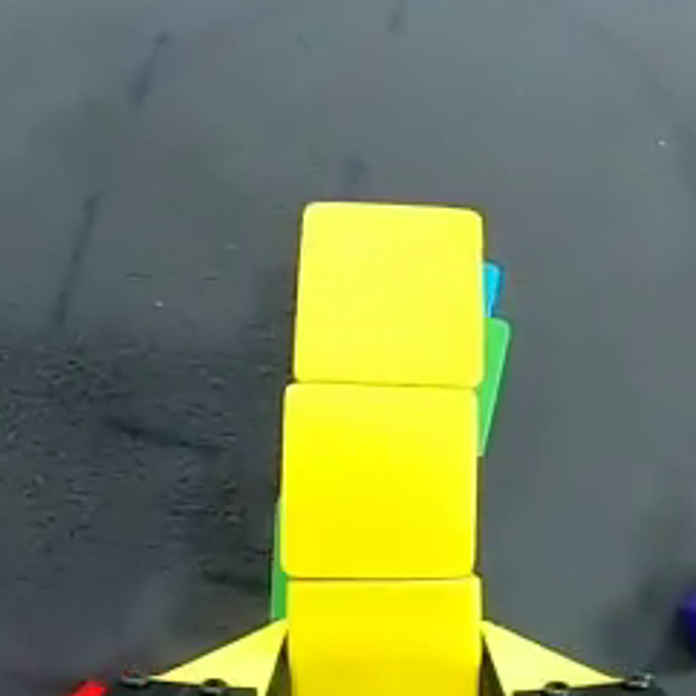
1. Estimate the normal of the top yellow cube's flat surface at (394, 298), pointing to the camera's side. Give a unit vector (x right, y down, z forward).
(-0.03, -0.18, -0.98)
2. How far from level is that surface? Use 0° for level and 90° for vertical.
5 degrees
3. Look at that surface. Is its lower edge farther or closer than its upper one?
closer
